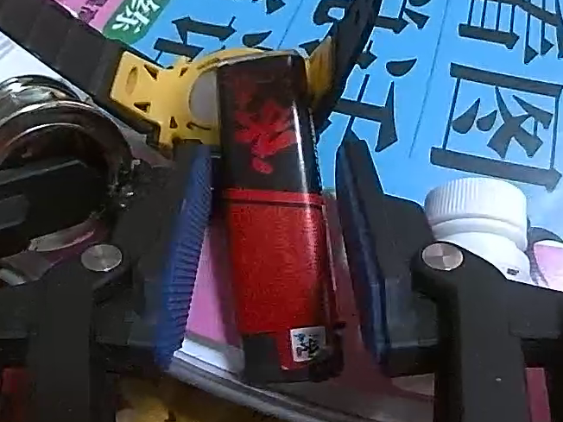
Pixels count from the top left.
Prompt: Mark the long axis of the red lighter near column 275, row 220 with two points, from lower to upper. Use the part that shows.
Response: column 296, row 383 and column 256, row 55

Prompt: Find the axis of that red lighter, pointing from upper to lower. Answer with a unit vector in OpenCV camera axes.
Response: [0.12, 0.98, -0.16]

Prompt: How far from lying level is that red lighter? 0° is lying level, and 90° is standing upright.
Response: 15 degrees.

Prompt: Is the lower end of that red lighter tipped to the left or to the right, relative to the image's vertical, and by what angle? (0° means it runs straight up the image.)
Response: Right by 7 degrees.

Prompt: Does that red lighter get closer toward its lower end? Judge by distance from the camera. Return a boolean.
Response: True

